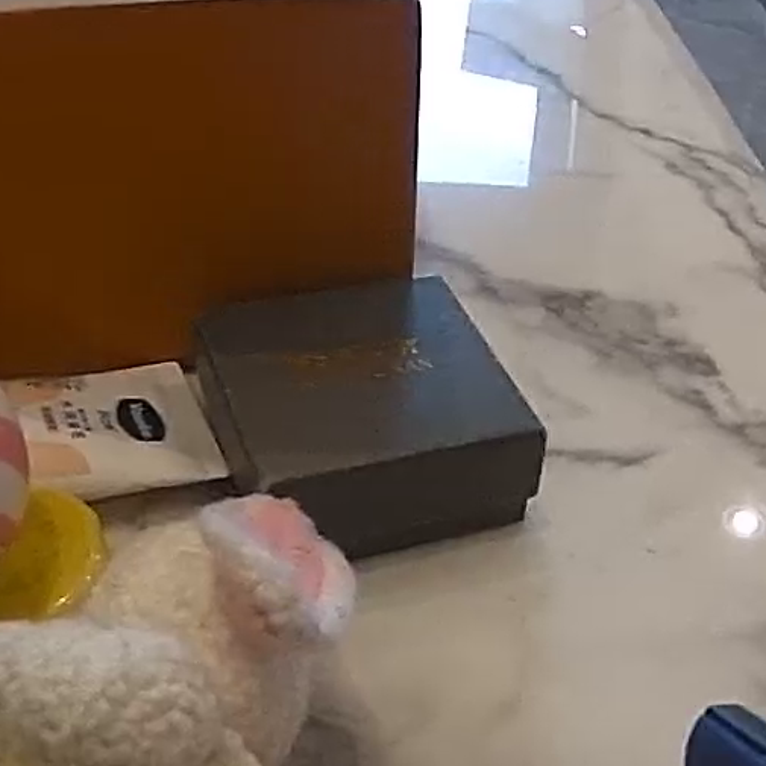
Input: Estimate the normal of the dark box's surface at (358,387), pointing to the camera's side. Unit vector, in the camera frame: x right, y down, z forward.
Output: (0.04, -0.78, -0.63)
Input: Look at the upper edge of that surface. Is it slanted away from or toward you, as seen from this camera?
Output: Away.
